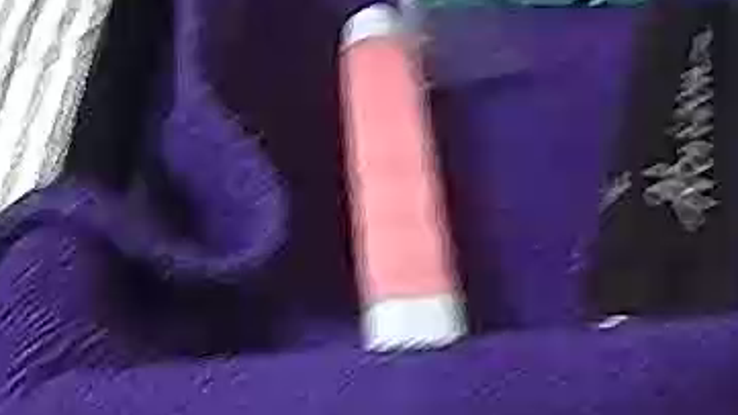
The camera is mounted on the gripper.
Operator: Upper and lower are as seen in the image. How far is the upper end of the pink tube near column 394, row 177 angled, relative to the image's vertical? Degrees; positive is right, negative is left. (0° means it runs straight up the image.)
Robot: -6
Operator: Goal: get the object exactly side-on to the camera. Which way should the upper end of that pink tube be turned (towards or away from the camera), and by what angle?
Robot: Turn it 52° towards the camera
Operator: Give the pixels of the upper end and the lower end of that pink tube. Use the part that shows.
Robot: column 377, row 4 and column 415, row 350
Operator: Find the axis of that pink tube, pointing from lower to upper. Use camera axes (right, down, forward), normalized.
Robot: x=-0.07, y=-0.65, z=0.76
